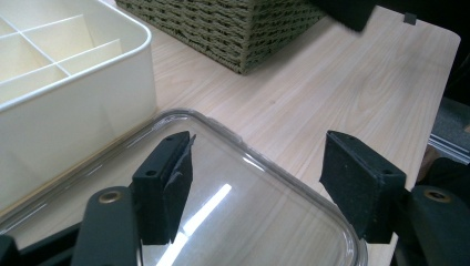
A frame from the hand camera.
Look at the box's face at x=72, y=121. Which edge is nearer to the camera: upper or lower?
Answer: Upper.
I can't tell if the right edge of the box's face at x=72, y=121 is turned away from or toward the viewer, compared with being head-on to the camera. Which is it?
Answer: Away.
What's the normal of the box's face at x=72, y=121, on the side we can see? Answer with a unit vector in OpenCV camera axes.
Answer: [0.77, 0.58, -0.29]
